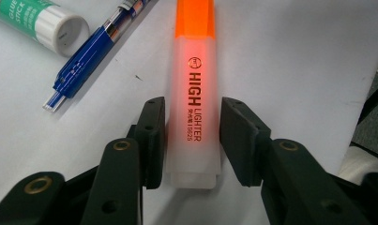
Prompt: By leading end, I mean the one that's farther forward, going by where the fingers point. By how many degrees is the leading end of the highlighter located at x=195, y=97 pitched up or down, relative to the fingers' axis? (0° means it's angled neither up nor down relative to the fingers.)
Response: 56° up

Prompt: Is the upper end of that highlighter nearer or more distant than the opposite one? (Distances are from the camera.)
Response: more distant

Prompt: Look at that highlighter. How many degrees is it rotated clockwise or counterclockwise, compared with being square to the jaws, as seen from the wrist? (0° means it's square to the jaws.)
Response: 4° clockwise

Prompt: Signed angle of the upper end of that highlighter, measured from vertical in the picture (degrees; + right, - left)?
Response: 3

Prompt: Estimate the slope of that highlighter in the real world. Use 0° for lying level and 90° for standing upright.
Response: 4°

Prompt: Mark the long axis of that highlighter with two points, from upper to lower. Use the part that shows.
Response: x=199, y=0 and x=190, y=188

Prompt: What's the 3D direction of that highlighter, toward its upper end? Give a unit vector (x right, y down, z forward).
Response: x=0.05, y=-0.96, z=0.27

